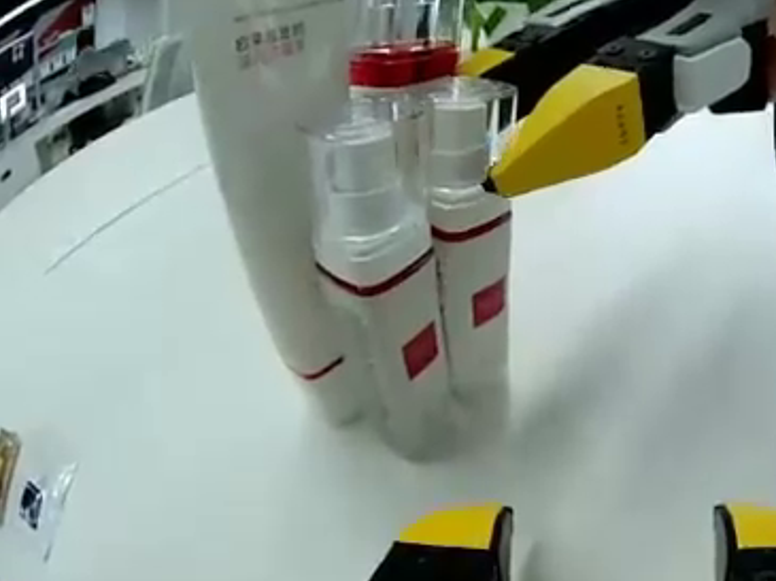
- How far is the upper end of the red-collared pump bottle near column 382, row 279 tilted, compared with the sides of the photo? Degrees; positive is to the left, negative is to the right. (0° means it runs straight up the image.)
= 13
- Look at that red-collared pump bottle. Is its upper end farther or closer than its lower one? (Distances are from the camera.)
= Closer.
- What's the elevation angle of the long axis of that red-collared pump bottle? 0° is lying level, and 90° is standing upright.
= 84 degrees.
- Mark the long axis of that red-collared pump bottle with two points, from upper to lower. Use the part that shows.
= column 353, row 99 and column 435, row 454
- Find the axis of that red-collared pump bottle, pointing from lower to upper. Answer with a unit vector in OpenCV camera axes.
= x=-0.21, y=-0.82, z=-0.53
